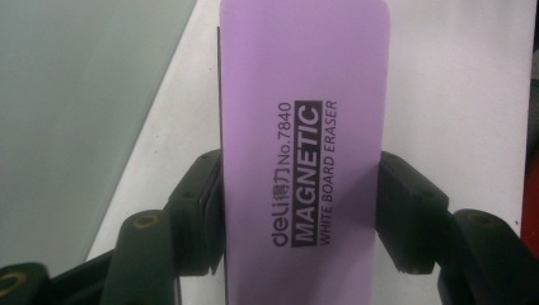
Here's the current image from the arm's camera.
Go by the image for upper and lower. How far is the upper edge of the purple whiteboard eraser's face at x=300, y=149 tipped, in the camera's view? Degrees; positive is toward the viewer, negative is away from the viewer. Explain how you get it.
Normal (right, down, forward): x=0.14, y=0.11, z=-0.98
Result: 6
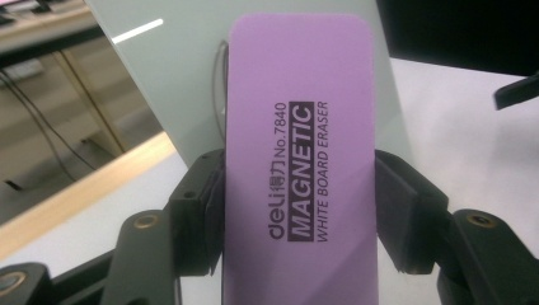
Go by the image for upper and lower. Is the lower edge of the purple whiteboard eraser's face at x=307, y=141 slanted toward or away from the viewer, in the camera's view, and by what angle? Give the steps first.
Normal (right, down, forward): x=0.02, y=-0.02, z=-1.00
Result: 3 degrees toward the viewer
